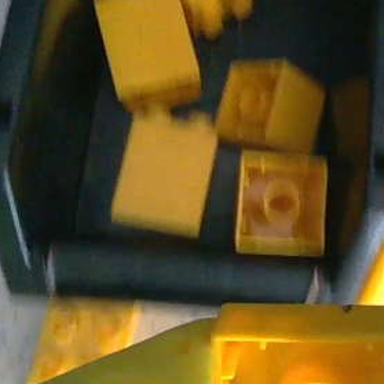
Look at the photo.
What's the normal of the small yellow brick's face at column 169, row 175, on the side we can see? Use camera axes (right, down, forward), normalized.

[-0.02, -0.10, -0.99]

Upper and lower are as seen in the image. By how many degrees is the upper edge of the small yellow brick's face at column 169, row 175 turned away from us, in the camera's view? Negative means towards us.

8

